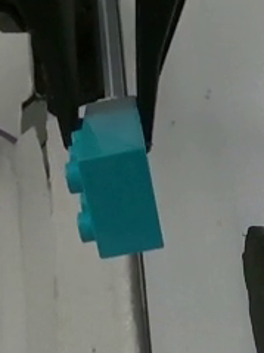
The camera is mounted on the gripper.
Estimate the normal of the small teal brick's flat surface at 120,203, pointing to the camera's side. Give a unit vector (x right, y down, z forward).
(0.04, 0.35, -0.94)
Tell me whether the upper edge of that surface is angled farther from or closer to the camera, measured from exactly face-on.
Closer
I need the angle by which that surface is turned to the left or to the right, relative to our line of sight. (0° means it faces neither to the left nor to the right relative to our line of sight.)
Right by 1 deg
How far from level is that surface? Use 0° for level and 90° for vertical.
52 deg
